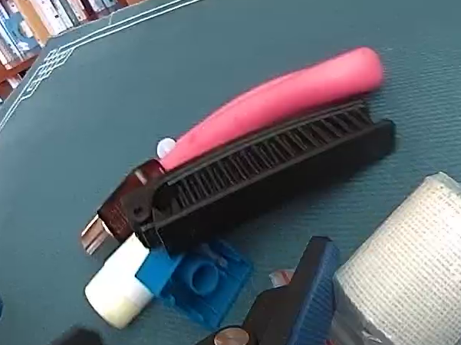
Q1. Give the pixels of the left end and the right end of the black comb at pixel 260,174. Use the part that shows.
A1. 132,234 and 389,115

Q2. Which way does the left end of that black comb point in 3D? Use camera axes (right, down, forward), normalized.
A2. [-0.90, 0.40, -0.18]

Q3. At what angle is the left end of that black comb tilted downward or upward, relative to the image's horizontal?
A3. down by 25 degrees

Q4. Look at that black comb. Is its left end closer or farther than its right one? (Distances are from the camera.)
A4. closer

